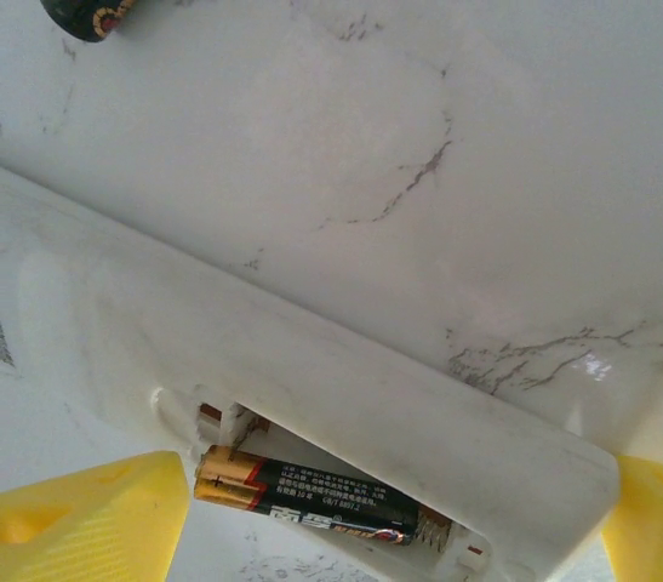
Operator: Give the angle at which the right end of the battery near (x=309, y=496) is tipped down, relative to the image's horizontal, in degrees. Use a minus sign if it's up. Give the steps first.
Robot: Ends: right (x=418, y=522); left (x=197, y=469)
Result: 14
